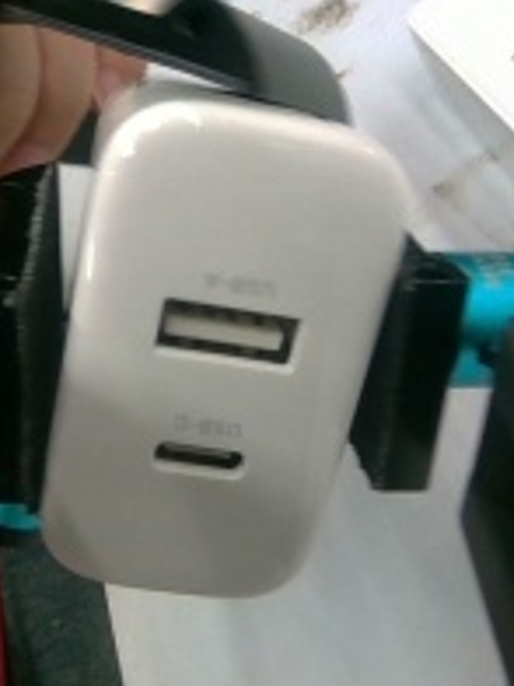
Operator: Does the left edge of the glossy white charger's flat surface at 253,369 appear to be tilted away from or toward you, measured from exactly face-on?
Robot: Toward.
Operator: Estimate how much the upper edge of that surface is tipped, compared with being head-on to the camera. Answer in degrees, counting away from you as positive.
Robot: -23
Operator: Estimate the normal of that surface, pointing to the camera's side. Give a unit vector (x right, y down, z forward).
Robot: (0.21, 0.35, -0.91)
